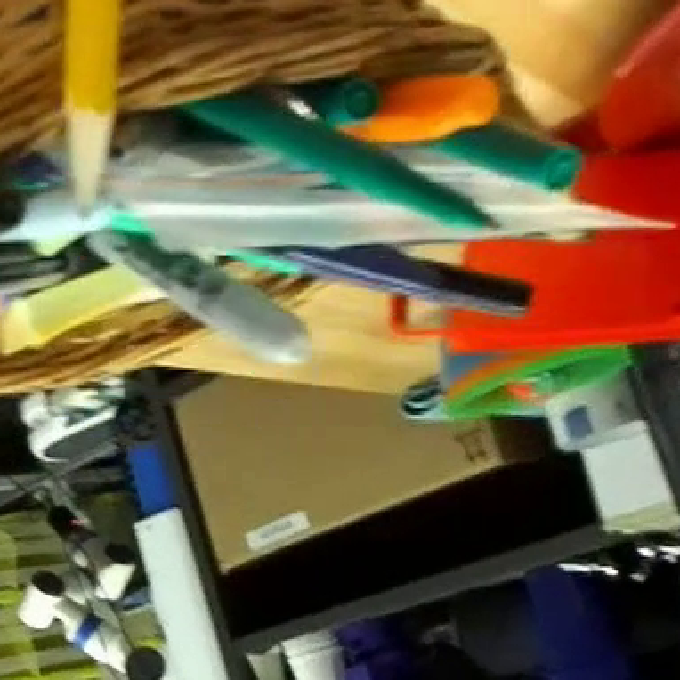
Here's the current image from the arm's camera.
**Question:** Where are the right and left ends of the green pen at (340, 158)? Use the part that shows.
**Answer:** (495, 226) and (189, 91)

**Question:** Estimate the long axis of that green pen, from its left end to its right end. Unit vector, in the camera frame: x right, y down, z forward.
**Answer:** [0.78, 0.44, -0.45]

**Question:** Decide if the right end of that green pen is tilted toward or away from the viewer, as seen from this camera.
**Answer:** toward

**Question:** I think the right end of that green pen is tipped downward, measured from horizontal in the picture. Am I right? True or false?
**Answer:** true

